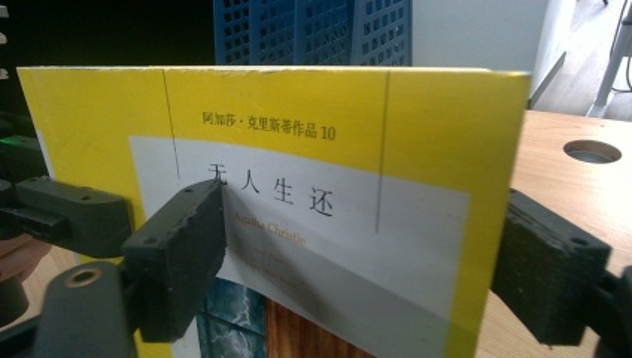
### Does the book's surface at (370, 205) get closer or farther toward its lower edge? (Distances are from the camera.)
farther

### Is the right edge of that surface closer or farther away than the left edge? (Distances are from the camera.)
closer

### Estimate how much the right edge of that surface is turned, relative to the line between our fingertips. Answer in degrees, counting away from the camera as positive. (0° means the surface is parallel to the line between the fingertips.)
-28

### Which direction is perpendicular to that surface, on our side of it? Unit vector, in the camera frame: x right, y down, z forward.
x=-0.46, y=0.26, z=-0.85

